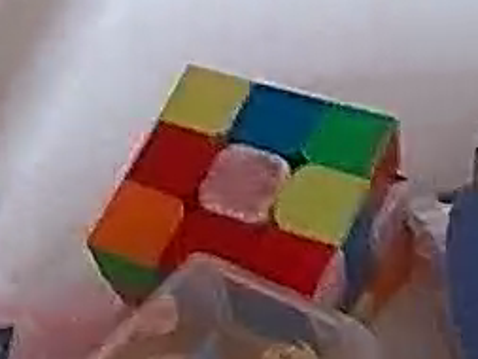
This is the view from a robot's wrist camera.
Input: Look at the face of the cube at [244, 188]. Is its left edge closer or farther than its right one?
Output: farther
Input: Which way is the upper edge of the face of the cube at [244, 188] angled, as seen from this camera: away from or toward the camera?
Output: away
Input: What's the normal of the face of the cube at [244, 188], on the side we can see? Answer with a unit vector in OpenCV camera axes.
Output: (-0.15, -0.54, -0.82)
